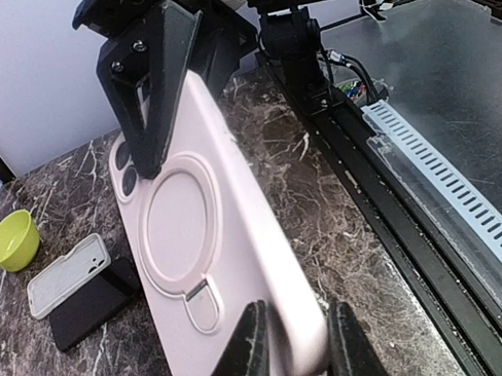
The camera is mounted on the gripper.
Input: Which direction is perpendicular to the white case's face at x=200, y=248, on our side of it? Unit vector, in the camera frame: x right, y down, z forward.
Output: x=-0.68, y=-0.16, z=-0.72
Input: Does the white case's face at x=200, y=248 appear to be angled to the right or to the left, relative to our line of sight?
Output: to the left
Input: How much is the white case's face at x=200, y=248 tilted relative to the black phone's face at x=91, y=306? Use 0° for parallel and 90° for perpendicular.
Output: 36 deg
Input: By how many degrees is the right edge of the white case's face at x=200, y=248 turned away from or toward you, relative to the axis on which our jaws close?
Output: toward me by 35 deg
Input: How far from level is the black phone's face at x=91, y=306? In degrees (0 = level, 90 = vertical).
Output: 1 deg
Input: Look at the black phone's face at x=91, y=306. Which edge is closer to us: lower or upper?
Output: the lower edge
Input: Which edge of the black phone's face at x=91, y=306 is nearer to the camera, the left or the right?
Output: the right edge
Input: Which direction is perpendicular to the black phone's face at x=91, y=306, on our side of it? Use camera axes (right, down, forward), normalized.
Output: x=-0.31, y=-0.66, z=-0.68
